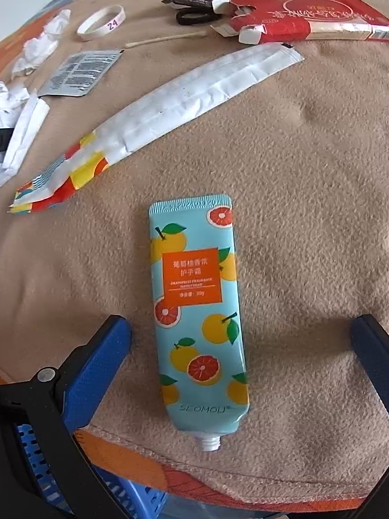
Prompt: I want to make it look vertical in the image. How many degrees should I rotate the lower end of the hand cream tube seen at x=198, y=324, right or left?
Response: turn it 6 degrees left

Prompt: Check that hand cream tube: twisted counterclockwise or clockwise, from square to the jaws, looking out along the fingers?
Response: counterclockwise

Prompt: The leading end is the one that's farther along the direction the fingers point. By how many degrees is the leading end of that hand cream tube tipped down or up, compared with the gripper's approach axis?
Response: 55 degrees up

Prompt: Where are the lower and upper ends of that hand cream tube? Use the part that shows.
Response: x=214, y=450 and x=189, y=195

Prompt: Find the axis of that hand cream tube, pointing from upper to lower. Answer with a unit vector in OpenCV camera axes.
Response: (0.06, 0.96, -0.28)

